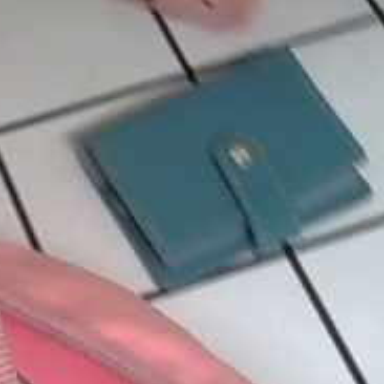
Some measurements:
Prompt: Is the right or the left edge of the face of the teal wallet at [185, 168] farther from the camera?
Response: Right.

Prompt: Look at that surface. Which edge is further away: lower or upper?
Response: Upper.

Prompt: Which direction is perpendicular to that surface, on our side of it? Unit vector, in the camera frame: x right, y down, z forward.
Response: x=0.23, y=-0.50, z=-0.83

